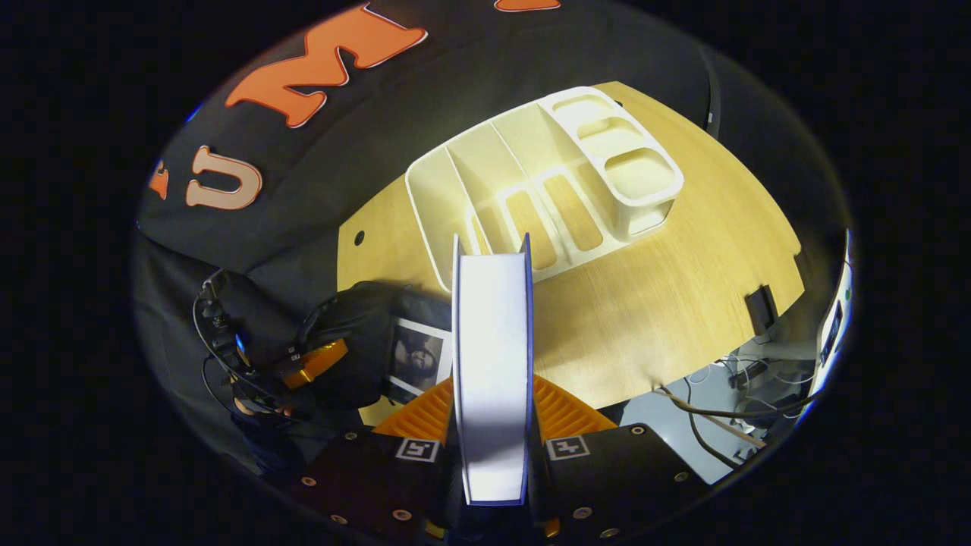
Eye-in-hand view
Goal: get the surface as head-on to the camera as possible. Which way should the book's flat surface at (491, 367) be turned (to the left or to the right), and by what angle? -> turn it 1° left
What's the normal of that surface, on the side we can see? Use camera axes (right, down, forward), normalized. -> [0.00, -0.27, -0.96]
